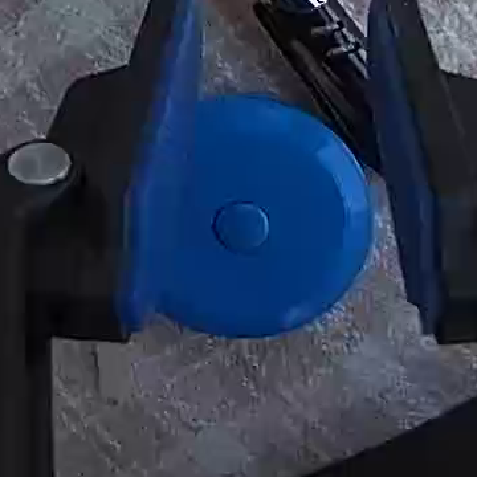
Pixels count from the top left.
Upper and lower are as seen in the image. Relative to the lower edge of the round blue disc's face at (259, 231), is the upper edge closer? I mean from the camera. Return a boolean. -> true
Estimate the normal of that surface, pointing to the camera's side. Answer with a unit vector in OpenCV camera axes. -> (-0.01, 0.30, -0.95)
